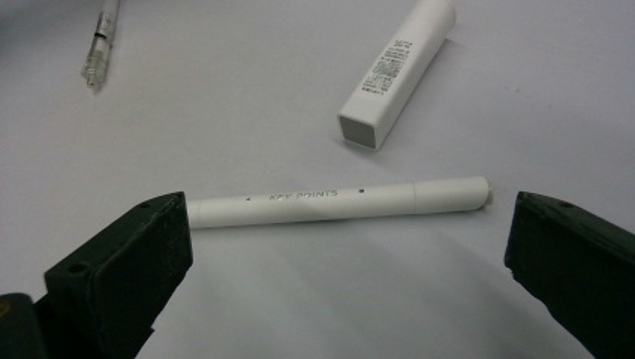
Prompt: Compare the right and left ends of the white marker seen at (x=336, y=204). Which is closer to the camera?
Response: the right end

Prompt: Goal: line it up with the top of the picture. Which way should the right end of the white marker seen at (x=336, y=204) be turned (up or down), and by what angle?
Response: turn it down by 4°

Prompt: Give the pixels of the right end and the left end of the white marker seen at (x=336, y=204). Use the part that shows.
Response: (x=491, y=192) and (x=188, y=215)

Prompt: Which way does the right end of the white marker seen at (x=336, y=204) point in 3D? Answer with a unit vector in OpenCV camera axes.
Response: x=0.98, y=-0.09, z=-0.19

